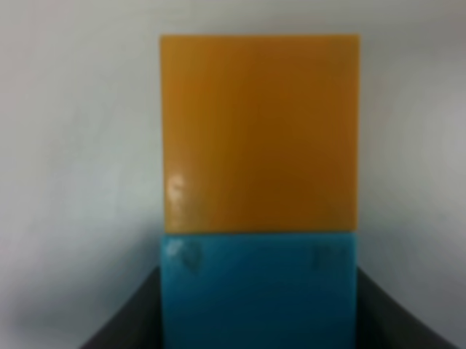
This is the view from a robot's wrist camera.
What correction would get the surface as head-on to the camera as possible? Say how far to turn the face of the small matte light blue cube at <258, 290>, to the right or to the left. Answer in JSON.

{"turn": "left", "degrees": 4}

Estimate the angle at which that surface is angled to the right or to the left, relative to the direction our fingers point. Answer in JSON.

{"direction": "none", "degrees": 0}

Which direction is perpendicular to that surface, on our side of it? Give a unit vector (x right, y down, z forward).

x=0.00, y=0.05, z=-1.00

